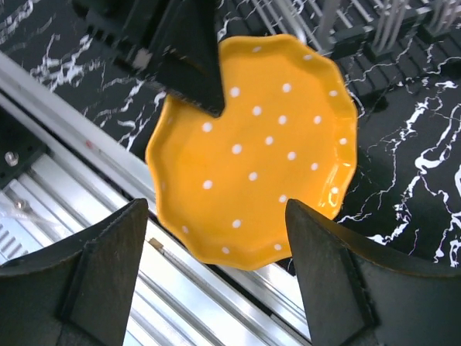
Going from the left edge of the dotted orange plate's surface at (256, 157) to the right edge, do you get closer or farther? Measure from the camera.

farther

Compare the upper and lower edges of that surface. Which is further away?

lower

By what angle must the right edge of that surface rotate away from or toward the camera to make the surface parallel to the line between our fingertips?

turn it 21° toward the camera

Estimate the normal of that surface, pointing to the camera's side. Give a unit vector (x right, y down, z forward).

x=0.39, y=0.20, z=-0.90

